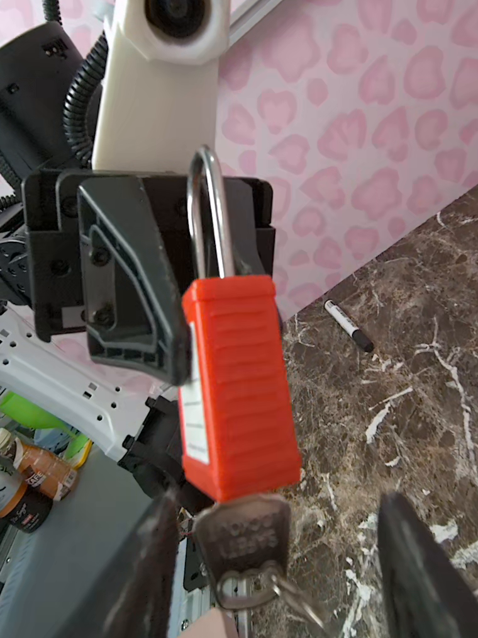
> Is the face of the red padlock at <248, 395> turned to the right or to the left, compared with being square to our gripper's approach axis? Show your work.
Normal (right, down, forward): (0.21, -0.16, -0.96)
Fingers: (0.06, -0.53, 0.84)
Result: To the right.
